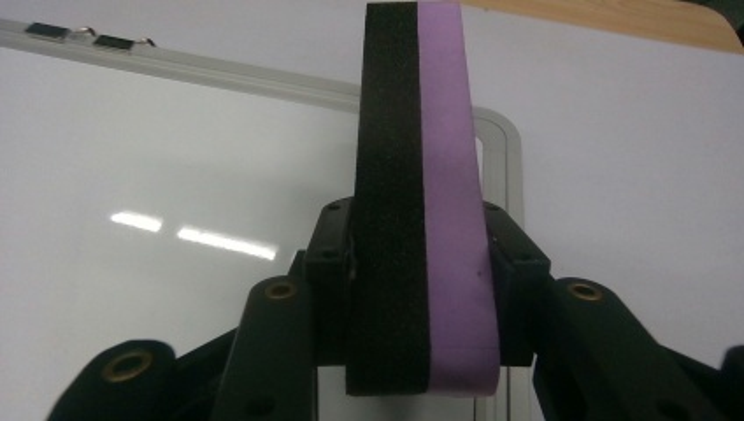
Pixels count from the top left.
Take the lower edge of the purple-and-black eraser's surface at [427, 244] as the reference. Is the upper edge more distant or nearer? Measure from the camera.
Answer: more distant
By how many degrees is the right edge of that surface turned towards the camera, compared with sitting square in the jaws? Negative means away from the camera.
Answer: 0
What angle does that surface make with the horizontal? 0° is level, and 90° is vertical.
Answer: 6°
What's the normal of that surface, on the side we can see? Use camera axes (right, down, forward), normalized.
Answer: [0.02, -0.47, -0.88]
